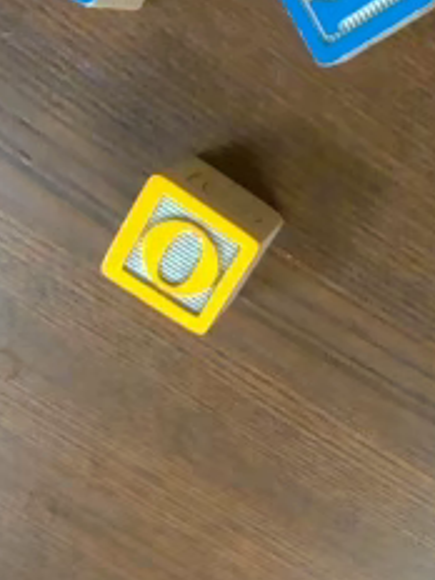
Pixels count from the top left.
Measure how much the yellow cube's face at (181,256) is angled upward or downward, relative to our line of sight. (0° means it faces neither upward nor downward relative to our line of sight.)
14 degrees down
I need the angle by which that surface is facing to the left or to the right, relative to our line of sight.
18 degrees left
